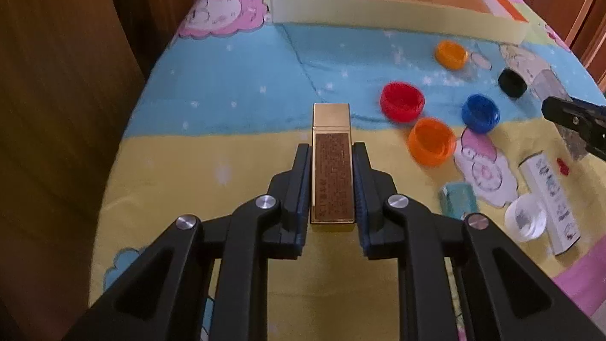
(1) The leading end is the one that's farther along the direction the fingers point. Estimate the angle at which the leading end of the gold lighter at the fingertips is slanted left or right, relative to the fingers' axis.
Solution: 1° left
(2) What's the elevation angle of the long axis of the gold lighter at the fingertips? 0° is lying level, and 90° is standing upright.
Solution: 5°
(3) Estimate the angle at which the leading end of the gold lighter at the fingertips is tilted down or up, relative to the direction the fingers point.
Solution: 35° up
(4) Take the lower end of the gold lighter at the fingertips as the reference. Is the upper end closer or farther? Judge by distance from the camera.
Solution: Farther
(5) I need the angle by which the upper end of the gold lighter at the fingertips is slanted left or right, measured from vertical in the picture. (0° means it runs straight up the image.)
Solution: 1° left
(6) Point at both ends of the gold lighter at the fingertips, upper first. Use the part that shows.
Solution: 331,103 and 333,226
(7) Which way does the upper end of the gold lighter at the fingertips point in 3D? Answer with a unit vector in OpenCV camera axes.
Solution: [0.04, -0.93, 0.35]
